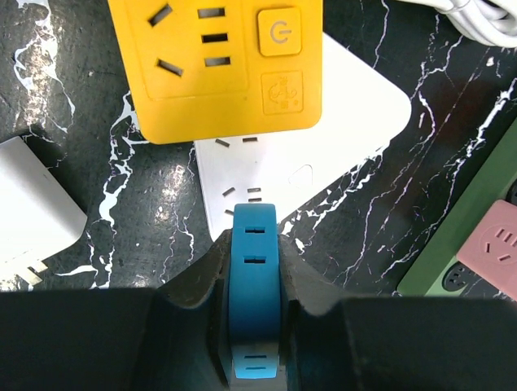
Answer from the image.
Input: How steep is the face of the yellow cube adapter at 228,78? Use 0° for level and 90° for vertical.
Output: 6°
